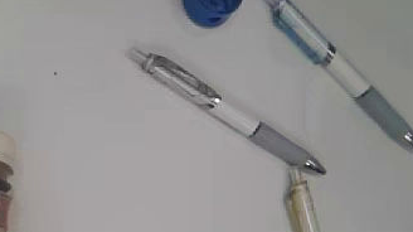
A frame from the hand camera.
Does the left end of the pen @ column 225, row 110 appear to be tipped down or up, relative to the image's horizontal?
Up.
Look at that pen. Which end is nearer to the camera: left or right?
Left.
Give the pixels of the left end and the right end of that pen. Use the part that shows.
column 132, row 49 and column 323, row 174
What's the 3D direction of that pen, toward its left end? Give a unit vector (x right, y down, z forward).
(-0.81, -0.56, -0.18)
